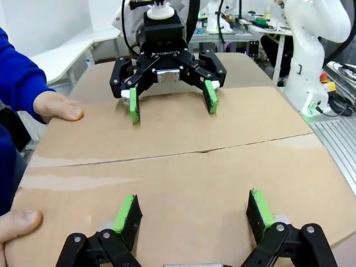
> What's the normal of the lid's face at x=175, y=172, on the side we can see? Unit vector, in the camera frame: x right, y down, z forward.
x=-0.08, y=-0.79, z=-0.61
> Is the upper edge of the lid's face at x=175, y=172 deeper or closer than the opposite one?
Deeper.
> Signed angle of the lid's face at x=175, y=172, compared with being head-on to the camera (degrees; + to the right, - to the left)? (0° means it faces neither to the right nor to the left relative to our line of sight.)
-7
